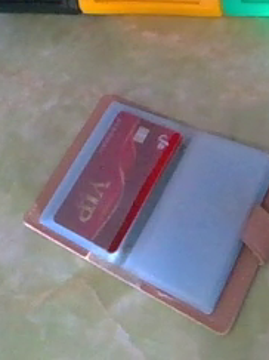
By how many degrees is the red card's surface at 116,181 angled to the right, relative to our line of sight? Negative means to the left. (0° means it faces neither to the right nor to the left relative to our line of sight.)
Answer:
-26
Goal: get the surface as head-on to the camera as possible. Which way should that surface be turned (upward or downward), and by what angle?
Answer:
Turn it 25 deg downward
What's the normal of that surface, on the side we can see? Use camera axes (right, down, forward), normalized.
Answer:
(-0.38, -0.38, -0.84)
